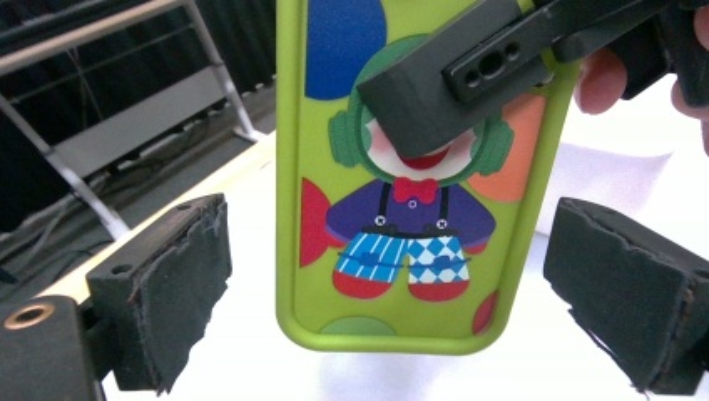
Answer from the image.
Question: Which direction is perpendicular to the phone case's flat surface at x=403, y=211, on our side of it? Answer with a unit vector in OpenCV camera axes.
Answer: [0.00, 0.36, -0.93]

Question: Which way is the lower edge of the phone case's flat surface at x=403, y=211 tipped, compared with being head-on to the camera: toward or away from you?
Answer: Away

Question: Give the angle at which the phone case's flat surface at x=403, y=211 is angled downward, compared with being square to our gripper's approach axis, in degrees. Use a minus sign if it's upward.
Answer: 4

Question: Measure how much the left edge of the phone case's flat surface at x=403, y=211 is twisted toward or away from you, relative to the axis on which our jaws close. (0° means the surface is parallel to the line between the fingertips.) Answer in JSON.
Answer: {"direction": "none", "degrees": 0}

